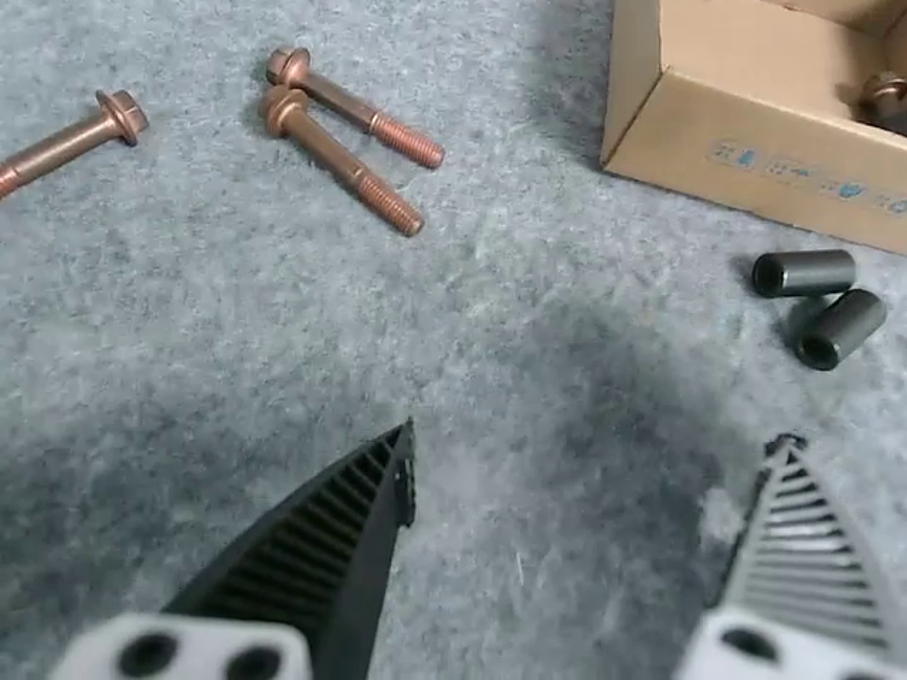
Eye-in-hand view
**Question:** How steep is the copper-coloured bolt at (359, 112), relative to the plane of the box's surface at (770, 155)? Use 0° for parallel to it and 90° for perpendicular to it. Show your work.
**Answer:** Ends: left (271, 56); right (440, 163)
Axis, right to left (right, down, forward): x=-0.85, y=-0.53, z=-0.01
Other normal: x=-0.18, y=0.88, z=-0.44
Result: 18 degrees

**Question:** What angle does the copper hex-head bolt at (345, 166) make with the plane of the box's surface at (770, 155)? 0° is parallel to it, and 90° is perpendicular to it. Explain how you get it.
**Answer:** Ends: left (265, 95); right (418, 232)
Axis, right to left (right, down, forward): x=-0.74, y=-0.67, z=0.09
Other normal: x=-0.18, y=0.88, z=-0.44
Result: 29 degrees

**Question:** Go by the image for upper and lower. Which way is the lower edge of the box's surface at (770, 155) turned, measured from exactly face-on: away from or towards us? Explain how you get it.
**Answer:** Normal (right, down, forward): x=-0.18, y=0.88, z=-0.44
Result: Away

